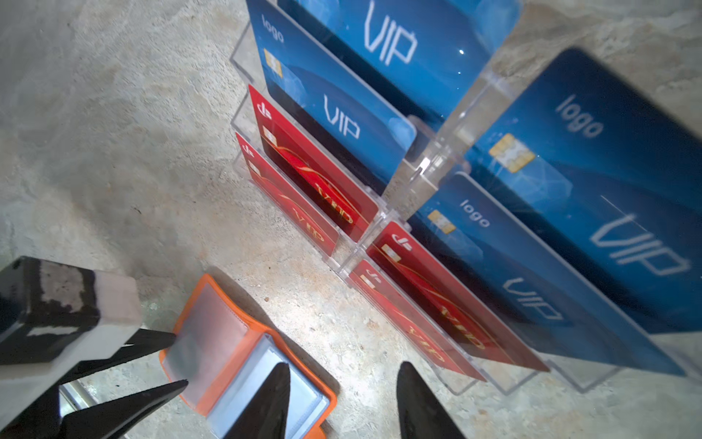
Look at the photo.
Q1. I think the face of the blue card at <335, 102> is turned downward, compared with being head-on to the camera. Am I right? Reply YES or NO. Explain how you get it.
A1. Normal (right, down, forward): (-0.67, 0.67, -0.32)
Result: YES

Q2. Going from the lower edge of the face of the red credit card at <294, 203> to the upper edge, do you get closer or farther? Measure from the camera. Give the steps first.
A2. Normal (right, down, forward): (-0.65, 0.64, -0.41)
Result: Closer

